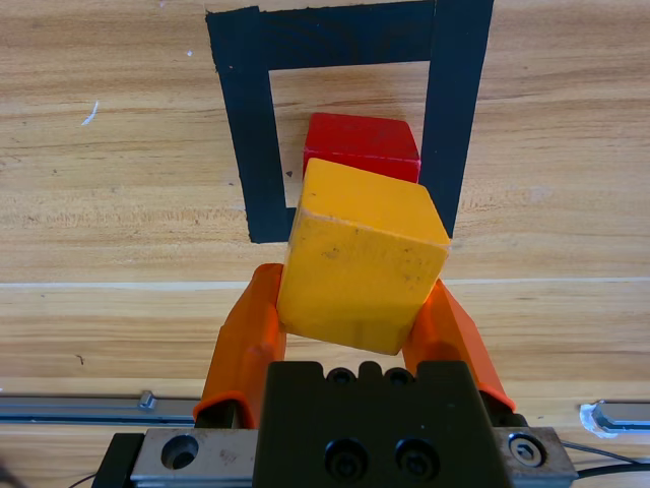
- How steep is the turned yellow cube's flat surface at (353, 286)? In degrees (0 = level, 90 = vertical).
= 4 deg.
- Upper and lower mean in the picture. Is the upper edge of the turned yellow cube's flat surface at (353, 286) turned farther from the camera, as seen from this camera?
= No.
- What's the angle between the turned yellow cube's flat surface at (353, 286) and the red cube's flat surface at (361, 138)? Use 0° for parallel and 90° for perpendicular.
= 85 deg.
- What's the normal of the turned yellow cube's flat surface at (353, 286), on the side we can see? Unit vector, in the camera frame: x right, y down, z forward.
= x=-0.03, y=0.53, z=-0.85
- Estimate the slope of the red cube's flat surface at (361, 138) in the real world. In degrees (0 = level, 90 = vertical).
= 89 deg.
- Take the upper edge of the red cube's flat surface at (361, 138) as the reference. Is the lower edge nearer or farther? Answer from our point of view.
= Nearer.
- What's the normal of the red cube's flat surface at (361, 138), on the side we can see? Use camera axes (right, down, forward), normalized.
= x=0.06, y=-0.80, z=-0.60
